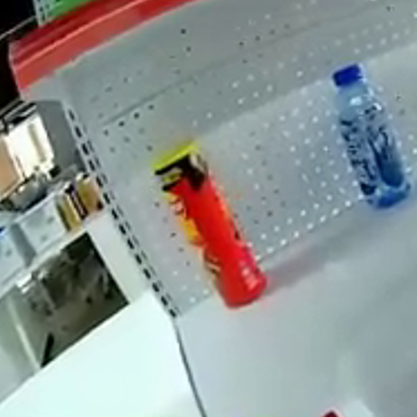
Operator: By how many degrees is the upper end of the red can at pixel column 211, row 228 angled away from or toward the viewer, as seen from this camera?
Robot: Toward the viewer by 18 degrees
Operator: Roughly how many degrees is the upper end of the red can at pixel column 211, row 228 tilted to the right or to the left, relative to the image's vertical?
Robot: To the left by 28 degrees
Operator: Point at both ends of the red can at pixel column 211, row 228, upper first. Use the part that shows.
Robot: column 174, row 152 and column 253, row 300
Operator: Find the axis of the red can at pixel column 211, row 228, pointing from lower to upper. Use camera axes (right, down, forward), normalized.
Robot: [-0.47, -0.84, -0.26]
